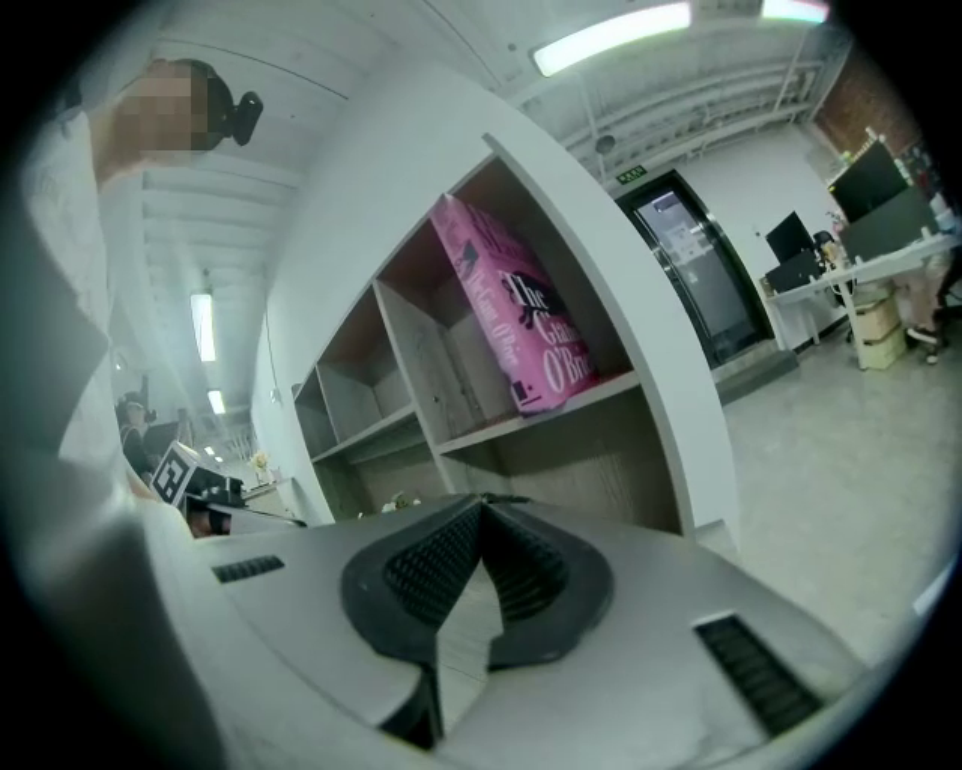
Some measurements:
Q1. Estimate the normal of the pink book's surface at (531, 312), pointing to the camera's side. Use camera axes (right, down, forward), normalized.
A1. x=0.64, y=-0.35, z=-0.68

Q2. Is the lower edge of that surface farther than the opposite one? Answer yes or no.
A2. no

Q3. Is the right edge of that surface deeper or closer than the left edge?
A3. deeper

